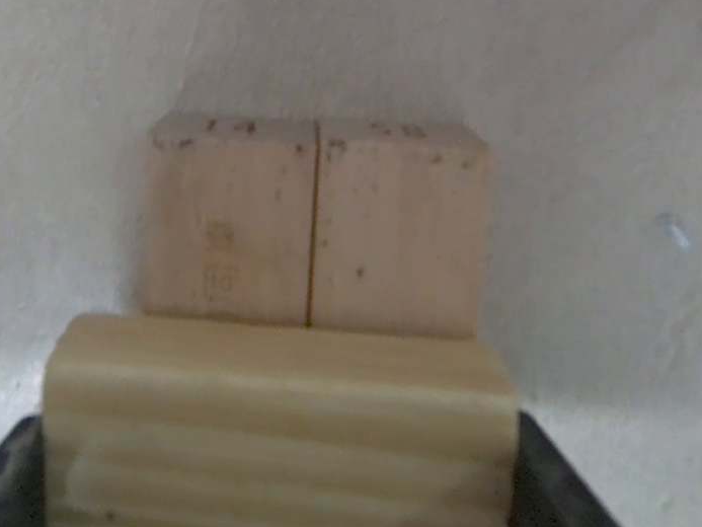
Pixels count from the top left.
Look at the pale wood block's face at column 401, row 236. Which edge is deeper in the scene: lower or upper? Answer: the lower edge
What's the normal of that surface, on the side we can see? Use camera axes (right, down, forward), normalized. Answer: x=0.04, y=0.38, z=-0.93
